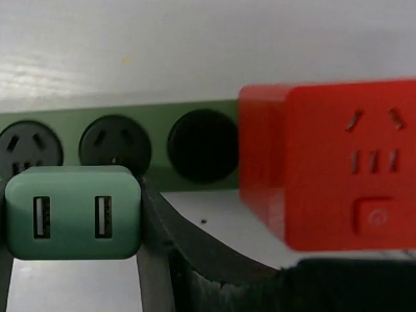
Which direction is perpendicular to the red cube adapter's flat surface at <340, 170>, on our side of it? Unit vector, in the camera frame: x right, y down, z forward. (0.16, 0.05, -0.99)
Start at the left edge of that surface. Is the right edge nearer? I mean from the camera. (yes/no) No.
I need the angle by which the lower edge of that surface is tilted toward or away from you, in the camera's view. Away by 5°.
